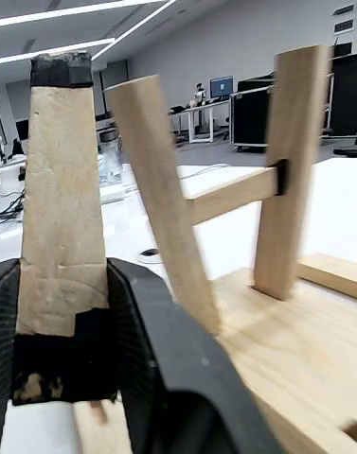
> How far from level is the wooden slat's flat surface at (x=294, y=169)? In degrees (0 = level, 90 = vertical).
76 degrees.
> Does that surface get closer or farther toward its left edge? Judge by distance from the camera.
Farther.
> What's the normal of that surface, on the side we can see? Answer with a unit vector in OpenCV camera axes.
(-0.63, 0.12, -0.77)
